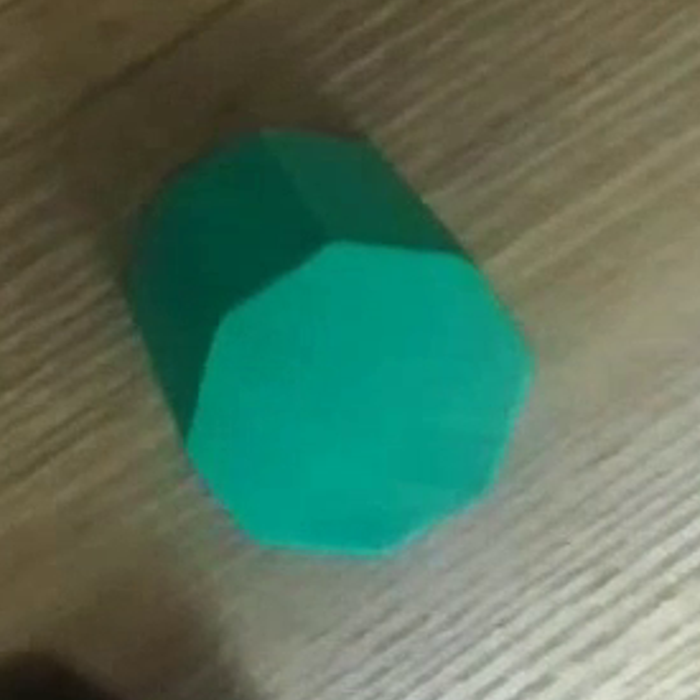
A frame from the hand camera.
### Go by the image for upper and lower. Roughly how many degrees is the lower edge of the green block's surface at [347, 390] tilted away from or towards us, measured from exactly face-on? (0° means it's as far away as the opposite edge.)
25 degrees away

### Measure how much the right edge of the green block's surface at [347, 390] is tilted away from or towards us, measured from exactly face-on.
9 degrees away

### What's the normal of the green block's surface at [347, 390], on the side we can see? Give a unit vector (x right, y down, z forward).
x=0.14, y=0.40, z=-0.91

